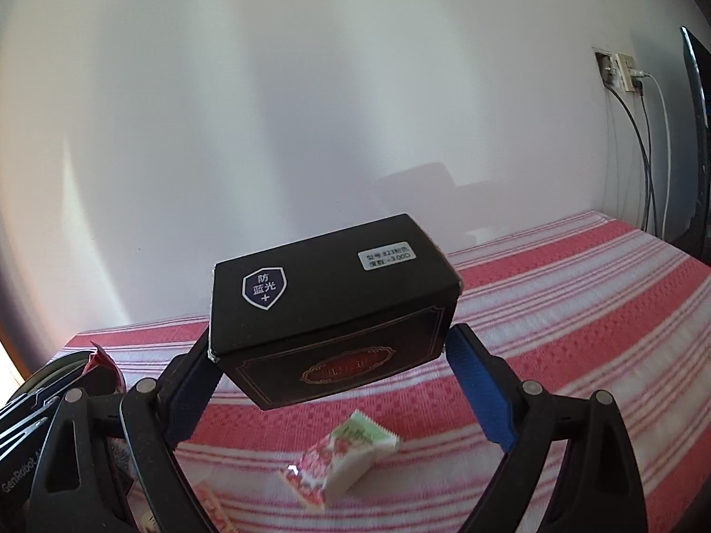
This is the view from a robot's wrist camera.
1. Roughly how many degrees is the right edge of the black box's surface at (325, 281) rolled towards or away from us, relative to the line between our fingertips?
8 degrees towards
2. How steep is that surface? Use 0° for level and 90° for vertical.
25 degrees
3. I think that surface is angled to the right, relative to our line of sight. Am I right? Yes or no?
no
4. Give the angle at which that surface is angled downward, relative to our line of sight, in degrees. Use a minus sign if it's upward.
-39
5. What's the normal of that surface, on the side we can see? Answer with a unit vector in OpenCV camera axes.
(-0.09, -0.67, -0.74)
